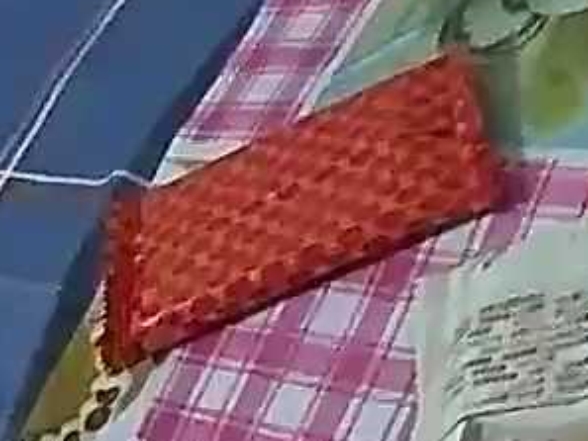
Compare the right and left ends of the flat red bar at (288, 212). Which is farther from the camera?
left
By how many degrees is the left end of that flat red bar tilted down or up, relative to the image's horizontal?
25° down
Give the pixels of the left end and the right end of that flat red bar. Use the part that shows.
(81, 315) and (500, 118)
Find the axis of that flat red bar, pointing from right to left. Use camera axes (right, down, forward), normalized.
x=-0.86, y=0.38, z=0.34
